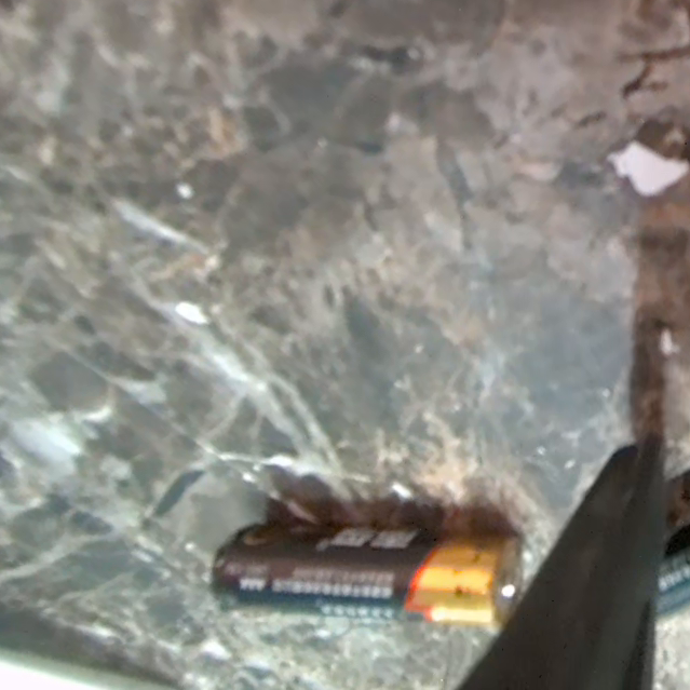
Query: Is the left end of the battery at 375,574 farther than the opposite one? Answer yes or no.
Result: yes
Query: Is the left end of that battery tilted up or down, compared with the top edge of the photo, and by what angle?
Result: up by 5°
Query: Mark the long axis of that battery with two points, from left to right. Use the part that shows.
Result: 213,561 and 519,586
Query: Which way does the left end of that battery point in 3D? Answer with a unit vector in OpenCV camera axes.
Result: (-0.82, -0.12, 0.57)
